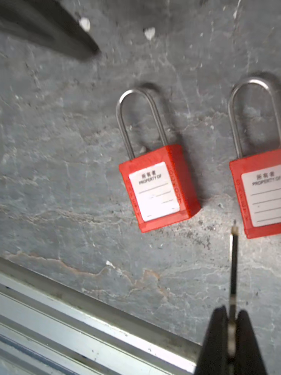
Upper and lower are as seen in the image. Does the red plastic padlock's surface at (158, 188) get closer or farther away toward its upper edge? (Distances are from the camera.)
closer
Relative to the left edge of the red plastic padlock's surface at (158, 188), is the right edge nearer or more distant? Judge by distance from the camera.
nearer
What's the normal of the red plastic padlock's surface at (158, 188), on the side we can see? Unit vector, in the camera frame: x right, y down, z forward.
(-0.51, 0.18, -0.84)
